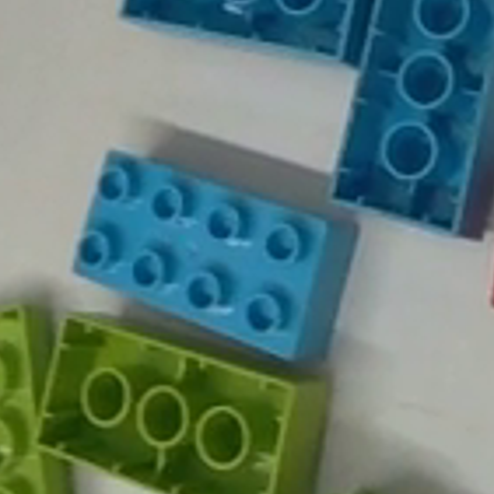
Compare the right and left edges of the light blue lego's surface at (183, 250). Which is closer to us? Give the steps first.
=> Normal (right, down, forward): [-0.44, -0.08, -0.89]
Result: The right edge.
